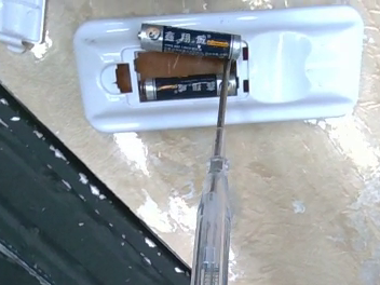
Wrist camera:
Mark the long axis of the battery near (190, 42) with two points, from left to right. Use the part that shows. (138, 36) and (242, 47)
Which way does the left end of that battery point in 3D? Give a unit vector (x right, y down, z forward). x=-1.00, y=-0.08, z=0.00
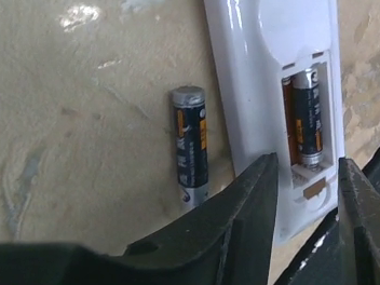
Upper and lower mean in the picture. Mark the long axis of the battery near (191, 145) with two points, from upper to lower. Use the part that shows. (188, 85) and (194, 207)
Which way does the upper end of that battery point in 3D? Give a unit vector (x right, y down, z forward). x=-0.06, y=-0.91, z=-0.42
